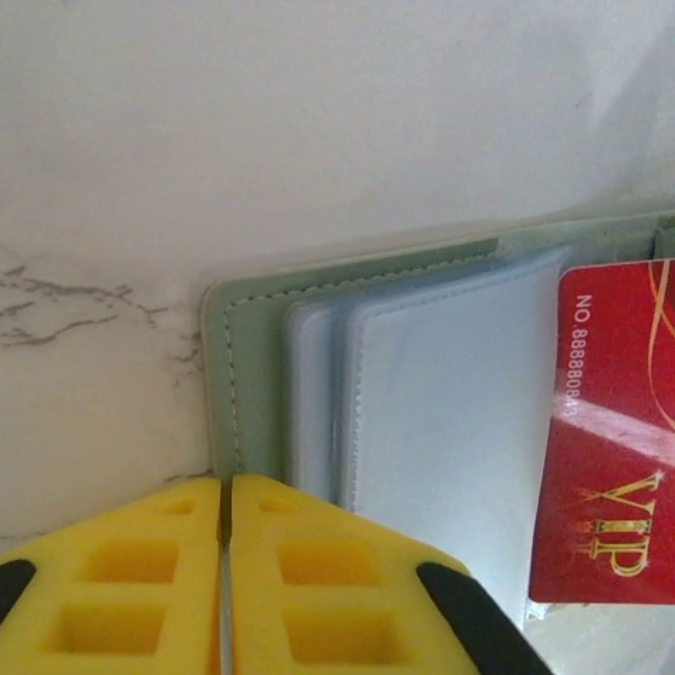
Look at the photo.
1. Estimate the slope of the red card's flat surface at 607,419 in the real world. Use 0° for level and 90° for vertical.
29°
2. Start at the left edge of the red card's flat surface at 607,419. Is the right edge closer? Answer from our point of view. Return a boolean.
false
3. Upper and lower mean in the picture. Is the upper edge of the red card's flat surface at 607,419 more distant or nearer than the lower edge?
nearer
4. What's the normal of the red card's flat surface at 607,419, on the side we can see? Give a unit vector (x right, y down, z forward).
[0.14, 0.34, -0.93]
